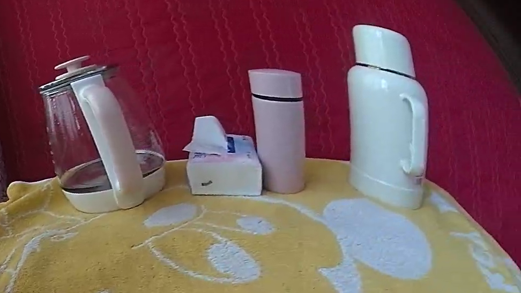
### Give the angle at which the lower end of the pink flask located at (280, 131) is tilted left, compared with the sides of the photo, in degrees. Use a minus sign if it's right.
-6

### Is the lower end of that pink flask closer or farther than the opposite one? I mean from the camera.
farther

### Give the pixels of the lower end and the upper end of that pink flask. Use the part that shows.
(284, 194) and (270, 69)

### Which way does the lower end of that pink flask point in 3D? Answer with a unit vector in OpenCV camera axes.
x=0.04, y=0.95, z=0.31

